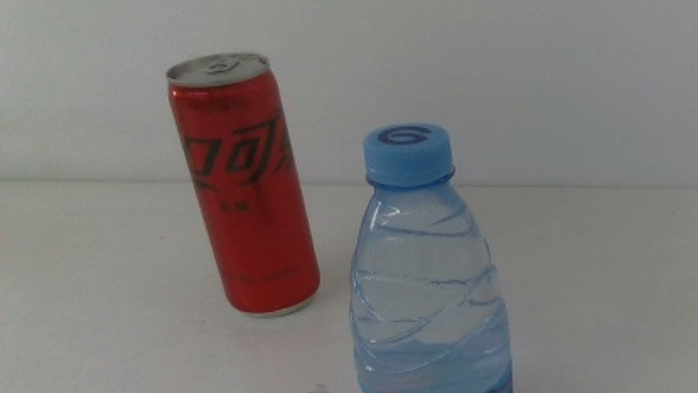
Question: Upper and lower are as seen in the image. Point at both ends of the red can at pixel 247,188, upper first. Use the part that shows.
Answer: 210,55 and 281,313

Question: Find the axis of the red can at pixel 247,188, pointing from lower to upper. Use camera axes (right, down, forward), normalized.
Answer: (-0.17, -0.89, -0.43)

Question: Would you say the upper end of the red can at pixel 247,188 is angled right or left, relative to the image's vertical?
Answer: left

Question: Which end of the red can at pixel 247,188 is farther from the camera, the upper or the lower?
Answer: lower

